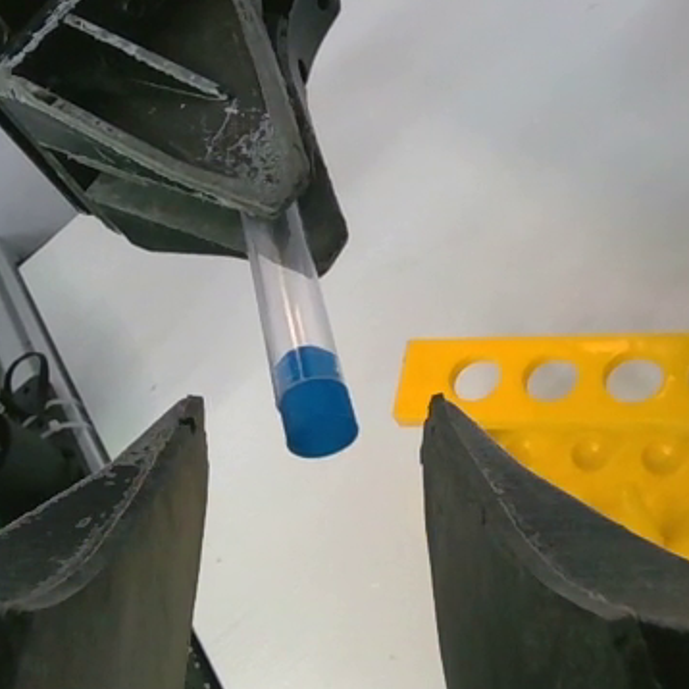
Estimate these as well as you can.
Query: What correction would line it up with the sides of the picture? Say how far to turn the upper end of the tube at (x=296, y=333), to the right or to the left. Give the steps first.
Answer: Ends: upper (x=270, y=211); lower (x=322, y=457)
Result: turn it right by 12 degrees
